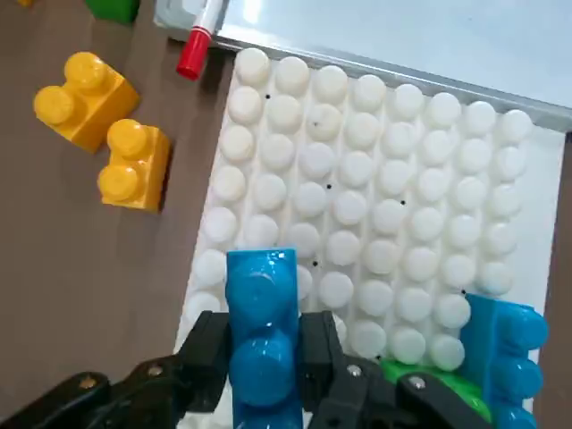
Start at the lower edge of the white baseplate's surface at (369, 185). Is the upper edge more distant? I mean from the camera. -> yes
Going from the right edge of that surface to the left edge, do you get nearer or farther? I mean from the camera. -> nearer
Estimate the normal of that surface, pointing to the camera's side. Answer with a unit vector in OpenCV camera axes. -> (0.08, -0.09, -0.99)
